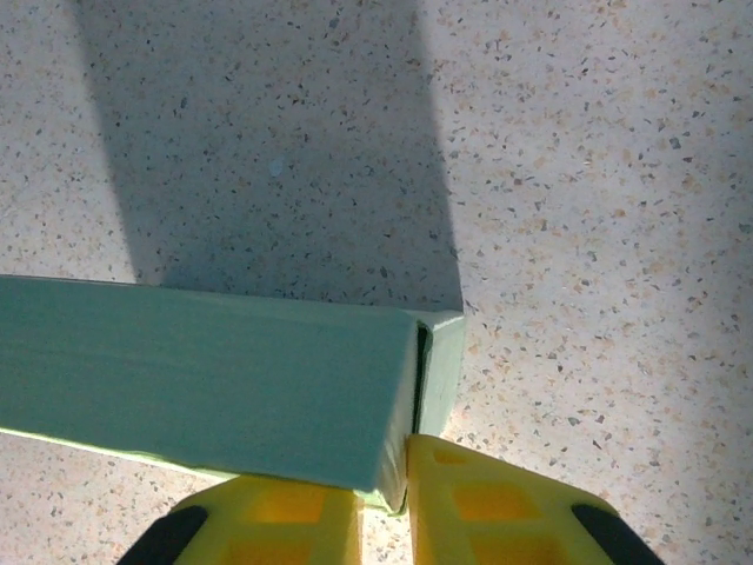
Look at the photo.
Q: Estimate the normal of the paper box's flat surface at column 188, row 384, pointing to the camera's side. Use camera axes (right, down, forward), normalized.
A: [-0.12, -0.73, -0.67]
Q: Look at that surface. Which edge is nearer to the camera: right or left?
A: The right edge.
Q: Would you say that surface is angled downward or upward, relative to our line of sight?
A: Up.
